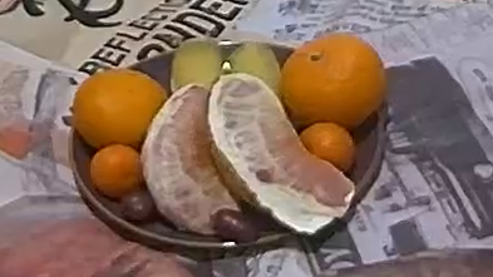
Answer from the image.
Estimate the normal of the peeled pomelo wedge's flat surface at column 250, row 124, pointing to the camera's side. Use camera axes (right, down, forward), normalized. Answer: [0.26, -0.53, -0.81]
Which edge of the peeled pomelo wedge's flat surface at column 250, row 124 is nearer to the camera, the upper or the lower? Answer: The lower edge.
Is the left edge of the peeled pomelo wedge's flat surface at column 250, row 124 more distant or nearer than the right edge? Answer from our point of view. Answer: Nearer.
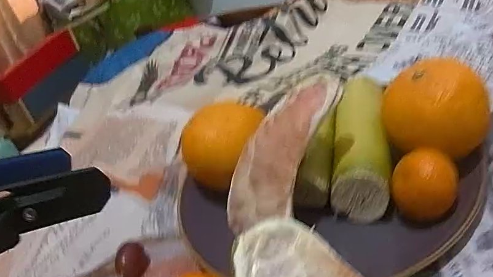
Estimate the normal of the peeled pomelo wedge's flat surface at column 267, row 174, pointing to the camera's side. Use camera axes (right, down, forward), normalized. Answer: [-0.55, -0.20, -0.81]
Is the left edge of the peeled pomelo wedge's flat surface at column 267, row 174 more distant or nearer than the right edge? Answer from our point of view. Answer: More distant.
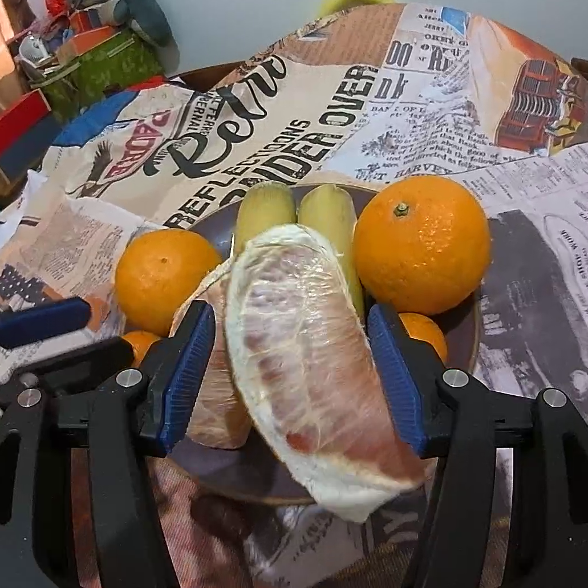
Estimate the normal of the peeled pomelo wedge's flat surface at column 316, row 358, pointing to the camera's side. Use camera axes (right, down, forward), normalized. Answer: [0.14, -0.30, -0.94]
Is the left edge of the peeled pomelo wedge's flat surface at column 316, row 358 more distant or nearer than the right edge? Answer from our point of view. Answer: Nearer.
